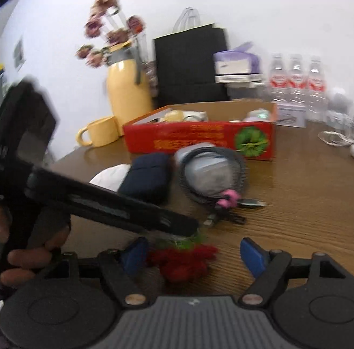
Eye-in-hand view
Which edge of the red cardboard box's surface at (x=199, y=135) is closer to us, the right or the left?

The right edge

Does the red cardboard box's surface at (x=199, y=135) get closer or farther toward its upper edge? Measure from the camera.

Closer

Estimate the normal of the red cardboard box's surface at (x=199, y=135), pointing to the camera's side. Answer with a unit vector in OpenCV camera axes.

x=-0.45, y=0.52, z=-0.73

